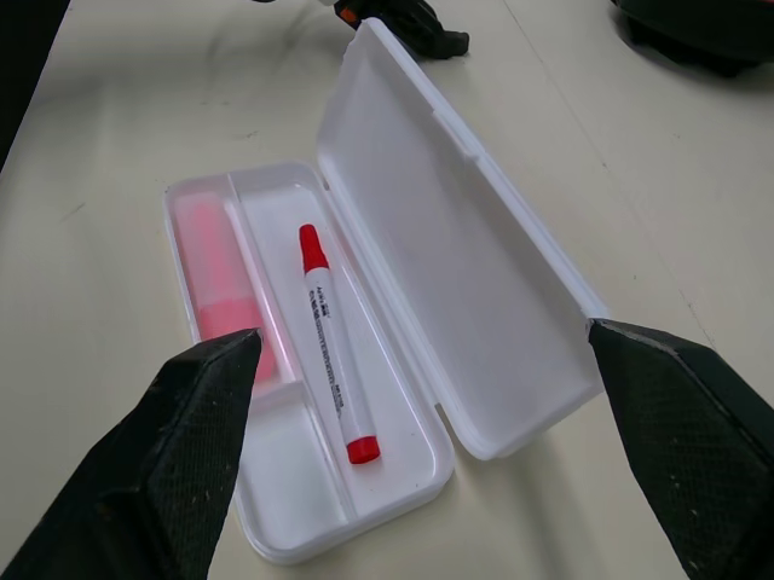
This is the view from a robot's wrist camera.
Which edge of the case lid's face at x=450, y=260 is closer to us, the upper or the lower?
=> Upper
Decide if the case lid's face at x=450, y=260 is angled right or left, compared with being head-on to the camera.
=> Left
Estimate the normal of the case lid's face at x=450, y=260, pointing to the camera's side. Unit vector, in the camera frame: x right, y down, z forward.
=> [-0.88, 0.14, -0.46]
